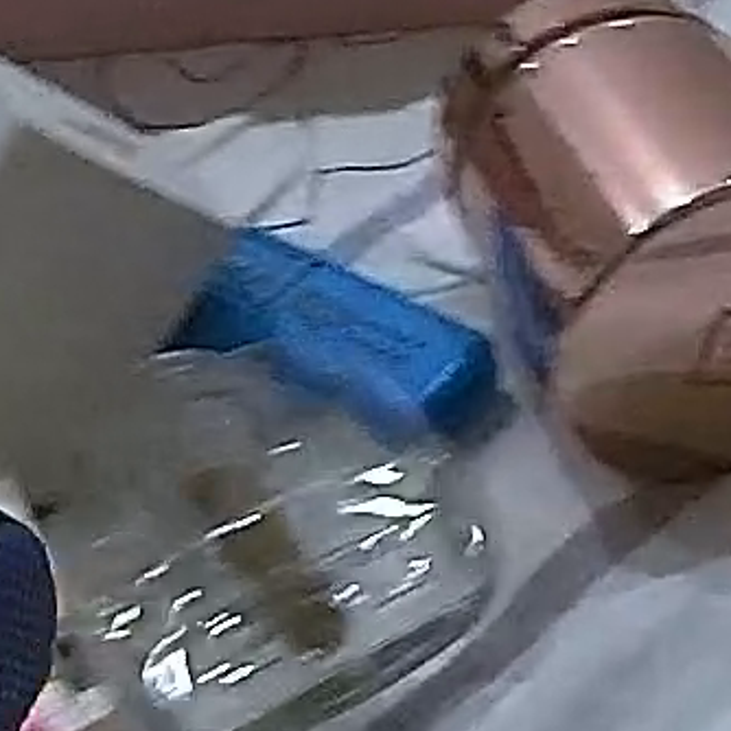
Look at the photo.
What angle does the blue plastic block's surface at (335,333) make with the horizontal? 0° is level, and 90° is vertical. 7 degrees
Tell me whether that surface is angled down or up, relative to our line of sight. Up
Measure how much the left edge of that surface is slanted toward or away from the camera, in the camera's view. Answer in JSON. {"direction": "away", "degrees": 8}
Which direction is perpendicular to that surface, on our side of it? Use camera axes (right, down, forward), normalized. [-0.08, -0.73, -0.68]
